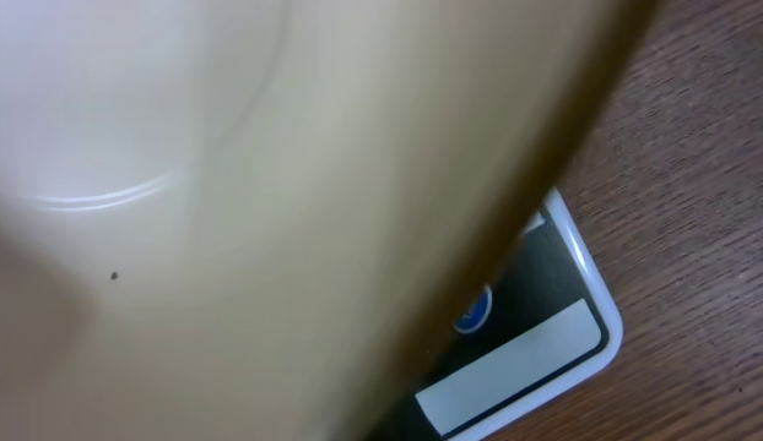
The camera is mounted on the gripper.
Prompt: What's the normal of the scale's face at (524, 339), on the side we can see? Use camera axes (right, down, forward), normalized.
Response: x=0.06, y=0.11, z=-0.99

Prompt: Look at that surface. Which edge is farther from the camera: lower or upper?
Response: Lower

